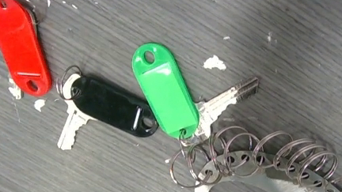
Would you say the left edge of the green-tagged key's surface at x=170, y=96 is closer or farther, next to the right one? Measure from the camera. Farther
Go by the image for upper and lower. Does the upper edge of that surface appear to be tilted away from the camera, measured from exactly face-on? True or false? False
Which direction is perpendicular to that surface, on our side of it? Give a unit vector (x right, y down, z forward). [-0.34, 0.28, -0.90]
